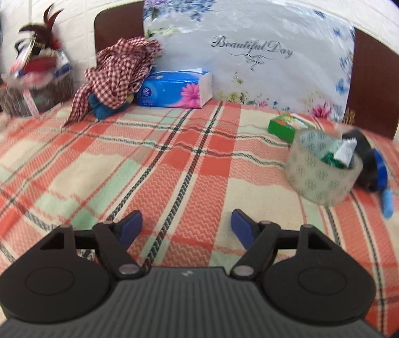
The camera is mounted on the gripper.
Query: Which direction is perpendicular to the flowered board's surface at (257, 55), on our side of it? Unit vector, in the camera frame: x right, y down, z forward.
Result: x=-0.22, y=0.56, z=-0.80
